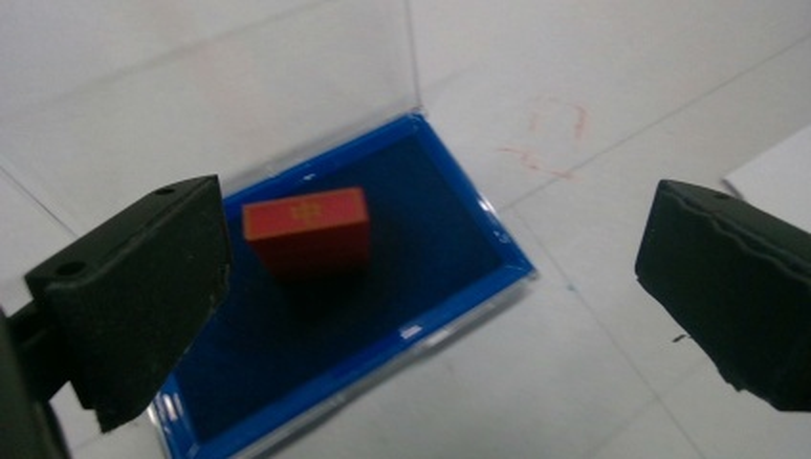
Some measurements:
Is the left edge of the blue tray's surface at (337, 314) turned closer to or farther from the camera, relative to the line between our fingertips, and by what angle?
closer by 3 degrees
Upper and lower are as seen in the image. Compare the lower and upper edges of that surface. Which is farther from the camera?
upper
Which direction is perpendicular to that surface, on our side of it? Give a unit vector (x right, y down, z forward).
x=0.05, y=-0.40, z=-0.92
